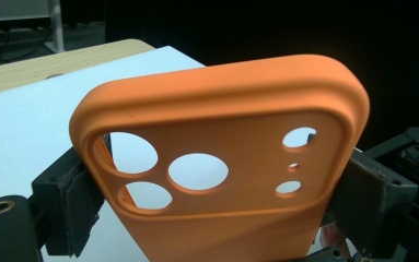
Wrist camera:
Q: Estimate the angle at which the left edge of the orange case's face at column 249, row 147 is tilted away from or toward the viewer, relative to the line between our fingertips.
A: away from the viewer by 2°
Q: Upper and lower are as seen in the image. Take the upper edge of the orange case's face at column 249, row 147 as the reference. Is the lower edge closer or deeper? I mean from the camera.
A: deeper
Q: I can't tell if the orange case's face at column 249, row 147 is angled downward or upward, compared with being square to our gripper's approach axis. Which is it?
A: downward
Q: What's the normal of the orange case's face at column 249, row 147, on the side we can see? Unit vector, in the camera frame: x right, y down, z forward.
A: x=0.04, y=0.62, z=-0.78
